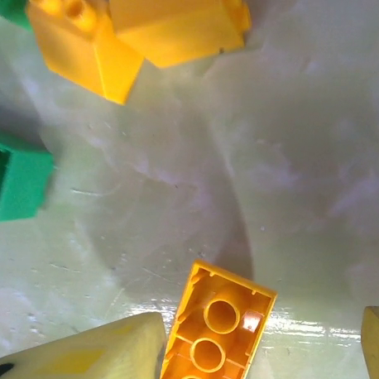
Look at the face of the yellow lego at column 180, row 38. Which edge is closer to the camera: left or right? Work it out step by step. Normal (right, down, forward): (0.15, 0.99, -0.07)
Result: the left edge
